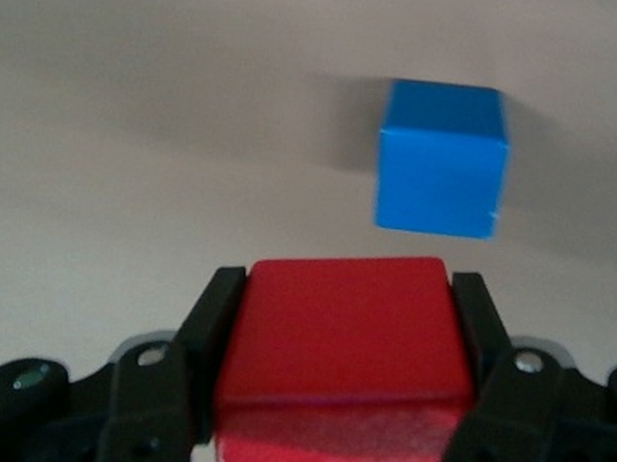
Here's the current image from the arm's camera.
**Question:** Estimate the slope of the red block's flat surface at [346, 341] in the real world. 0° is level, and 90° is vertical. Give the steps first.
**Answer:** Normal (right, down, forward): [-0.05, -0.82, -0.57]
Up: [-0.21, 0.60, -0.77]
Result: 88°

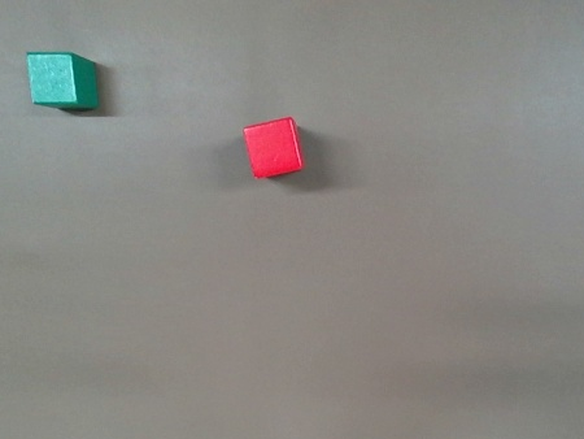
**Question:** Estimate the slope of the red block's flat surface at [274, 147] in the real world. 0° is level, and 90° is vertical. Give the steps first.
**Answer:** Normal (right, down, forward): [-0.18, 0.29, -0.94]
Up: [-0.08, 0.09, -0.99]
Result: 13°

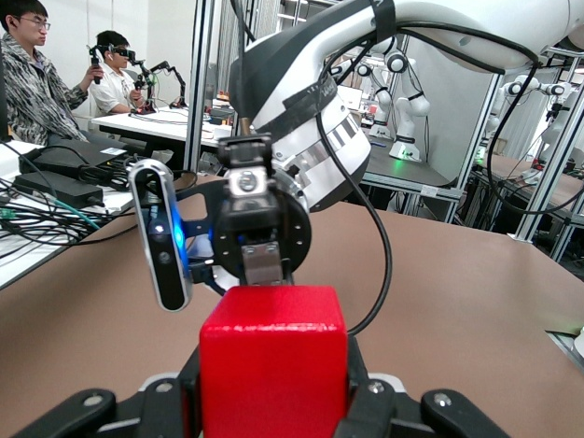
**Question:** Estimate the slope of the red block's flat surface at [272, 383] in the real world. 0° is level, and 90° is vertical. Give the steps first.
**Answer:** Normal (right, down, forward): [0.00, 0.09, -1.00]
Up: [0.18, -0.92, -0.34]
Result: 75°

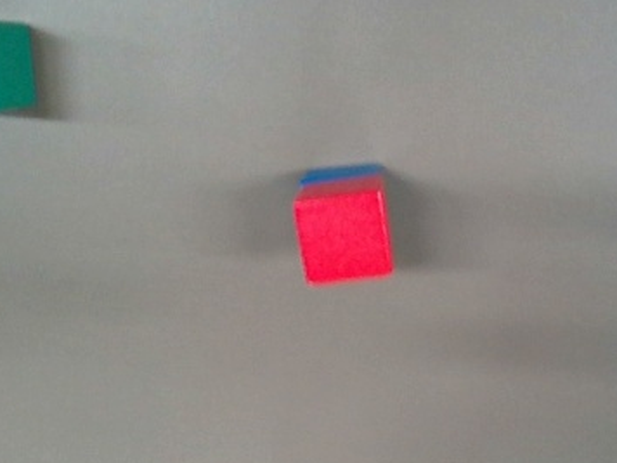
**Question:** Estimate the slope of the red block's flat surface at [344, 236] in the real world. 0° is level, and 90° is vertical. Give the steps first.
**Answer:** Normal (right, down, forward): [-0.09, 0.25, -0.96]
Up: [-0.11, 0.24, -0.97]
Result: 1°

